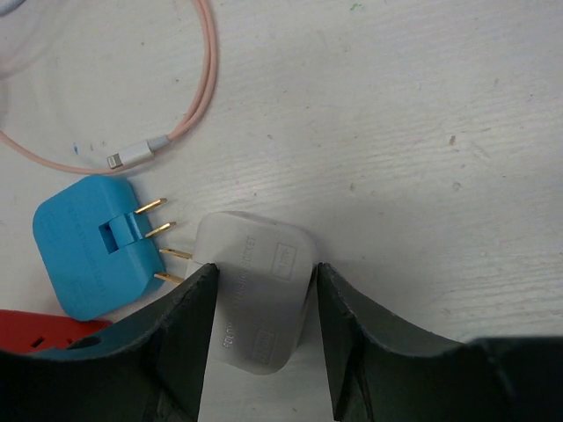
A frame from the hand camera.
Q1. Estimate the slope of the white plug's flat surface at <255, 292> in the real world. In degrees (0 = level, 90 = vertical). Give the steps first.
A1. Normal (right, down, forward): [-0.23, 0.02, -0.97]
Up: [-0.27, 0.02, -0.96]
Result: 2 deg.

